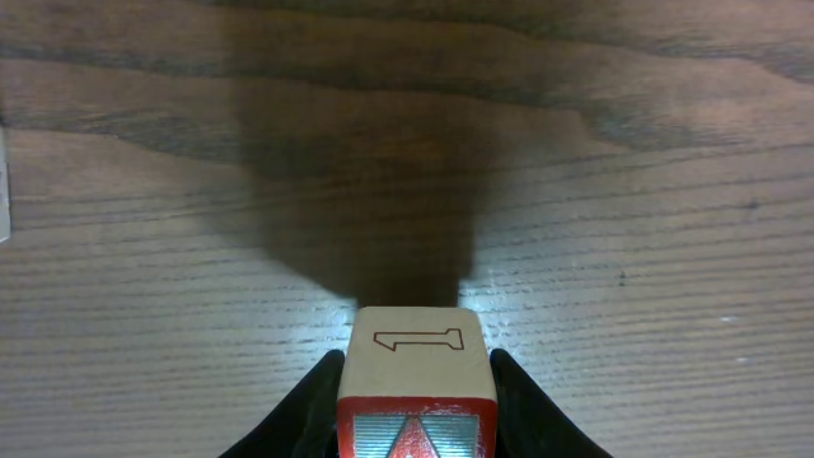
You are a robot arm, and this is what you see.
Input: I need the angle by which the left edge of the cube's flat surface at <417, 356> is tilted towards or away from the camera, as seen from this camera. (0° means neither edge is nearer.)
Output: towards the camera by 4 degrees
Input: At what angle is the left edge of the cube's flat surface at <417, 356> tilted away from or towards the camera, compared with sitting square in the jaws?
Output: towards the camera by 1 degree
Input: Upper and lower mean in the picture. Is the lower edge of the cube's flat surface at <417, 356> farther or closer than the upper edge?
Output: closer
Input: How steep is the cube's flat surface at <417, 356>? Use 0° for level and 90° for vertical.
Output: 89 degrees
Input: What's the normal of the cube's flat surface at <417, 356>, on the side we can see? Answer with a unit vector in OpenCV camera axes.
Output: [0.03, -0.93, -0.37]
